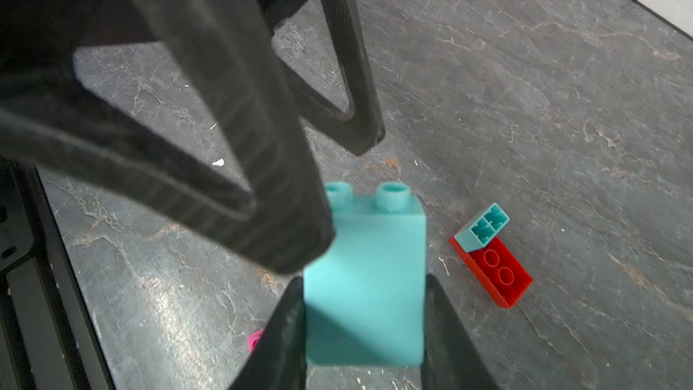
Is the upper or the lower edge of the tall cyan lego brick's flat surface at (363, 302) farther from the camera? The lower edge
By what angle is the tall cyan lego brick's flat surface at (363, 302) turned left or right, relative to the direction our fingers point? Right by 1 deg
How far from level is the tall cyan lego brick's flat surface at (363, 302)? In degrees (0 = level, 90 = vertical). 35 deg
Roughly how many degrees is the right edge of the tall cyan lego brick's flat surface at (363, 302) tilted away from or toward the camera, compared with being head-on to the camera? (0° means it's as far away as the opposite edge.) 0 deg
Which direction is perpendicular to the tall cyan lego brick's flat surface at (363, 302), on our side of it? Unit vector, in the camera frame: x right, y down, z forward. [-0.05, 0.35, -0.93]
